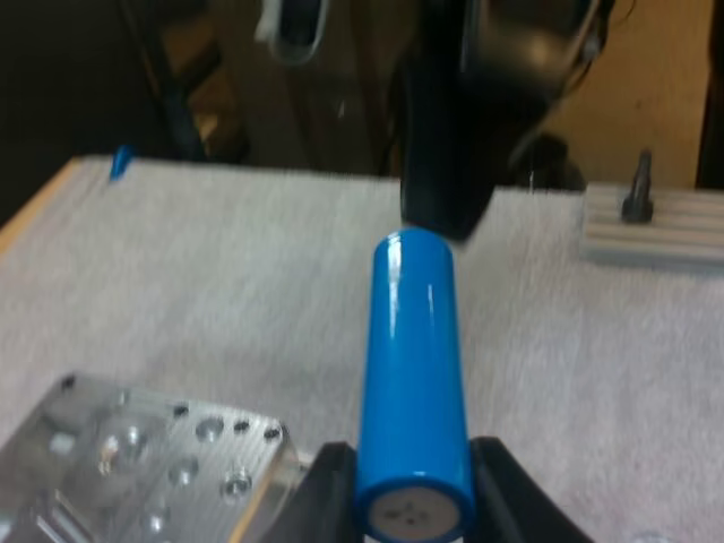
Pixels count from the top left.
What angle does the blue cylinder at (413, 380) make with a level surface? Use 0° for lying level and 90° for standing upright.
4 degrees
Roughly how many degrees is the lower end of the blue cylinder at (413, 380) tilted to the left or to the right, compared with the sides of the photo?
0 degrees
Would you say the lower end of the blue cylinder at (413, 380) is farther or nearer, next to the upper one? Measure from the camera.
Nearer
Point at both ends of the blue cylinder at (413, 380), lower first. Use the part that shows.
(414, 542) and (413, 230)
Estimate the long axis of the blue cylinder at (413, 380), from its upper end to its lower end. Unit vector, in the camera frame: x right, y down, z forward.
[-0.06, 0.63, -0.77]
